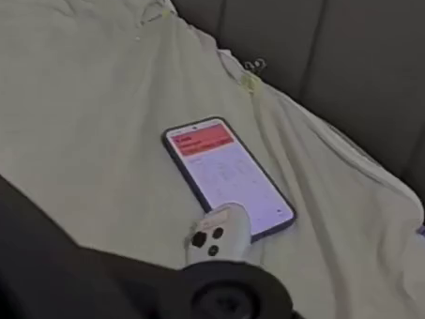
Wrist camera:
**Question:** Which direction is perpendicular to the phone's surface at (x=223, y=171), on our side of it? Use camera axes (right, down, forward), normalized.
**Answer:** [0.24, -0.71, -0.66]

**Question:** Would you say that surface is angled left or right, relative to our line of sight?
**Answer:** right

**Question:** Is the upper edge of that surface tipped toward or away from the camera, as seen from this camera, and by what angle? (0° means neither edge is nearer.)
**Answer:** 46° away

